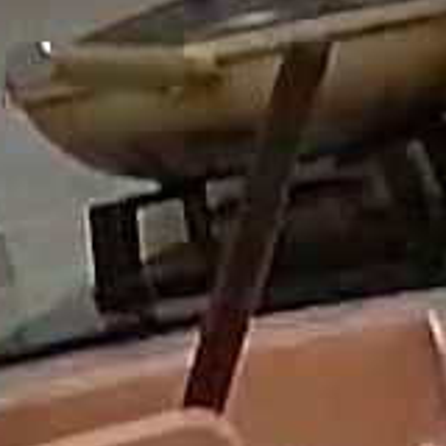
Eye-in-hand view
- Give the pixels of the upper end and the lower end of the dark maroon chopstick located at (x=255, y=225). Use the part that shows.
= (x=309, y=42) and (x=202, y=411)
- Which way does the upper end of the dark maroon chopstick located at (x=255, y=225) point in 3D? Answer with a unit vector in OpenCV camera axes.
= (0.25, -0.97, -0.05)
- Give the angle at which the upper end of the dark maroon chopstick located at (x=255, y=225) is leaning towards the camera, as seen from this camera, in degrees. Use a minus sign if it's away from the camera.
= 3
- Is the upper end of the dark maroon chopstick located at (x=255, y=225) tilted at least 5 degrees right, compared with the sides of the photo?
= yes
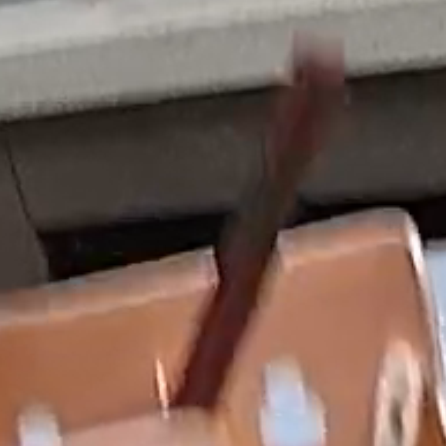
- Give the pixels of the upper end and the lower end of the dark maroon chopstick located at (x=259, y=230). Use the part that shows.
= (x=328, y=47) and (x=188, y=413)
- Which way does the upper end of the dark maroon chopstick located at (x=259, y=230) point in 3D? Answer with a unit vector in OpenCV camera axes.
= (0.32, -0.86, -0.40)
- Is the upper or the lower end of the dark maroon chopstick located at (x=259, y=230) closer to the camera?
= the upper end
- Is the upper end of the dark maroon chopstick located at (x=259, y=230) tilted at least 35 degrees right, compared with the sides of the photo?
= no
